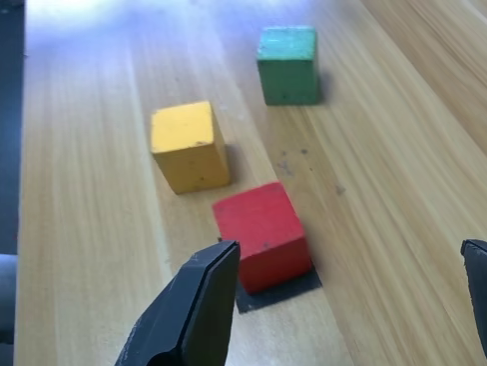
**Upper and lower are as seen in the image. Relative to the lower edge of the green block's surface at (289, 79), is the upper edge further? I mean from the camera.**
no

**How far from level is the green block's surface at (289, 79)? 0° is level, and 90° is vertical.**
86°

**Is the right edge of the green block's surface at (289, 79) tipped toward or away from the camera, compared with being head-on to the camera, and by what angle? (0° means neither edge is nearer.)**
4° toward the camera

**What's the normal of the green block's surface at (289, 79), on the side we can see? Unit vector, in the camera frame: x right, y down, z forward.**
(-0.11, 0.83, -0.55)

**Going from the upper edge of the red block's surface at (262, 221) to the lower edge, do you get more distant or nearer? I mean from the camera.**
nearer

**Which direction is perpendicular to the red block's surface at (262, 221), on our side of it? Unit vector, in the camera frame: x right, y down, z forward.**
(-0.20, -0.63, -0.75)

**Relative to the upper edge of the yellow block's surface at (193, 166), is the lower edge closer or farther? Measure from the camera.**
farther

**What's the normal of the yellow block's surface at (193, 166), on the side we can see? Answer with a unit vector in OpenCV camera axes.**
(0.12, 0.76, -0.64)

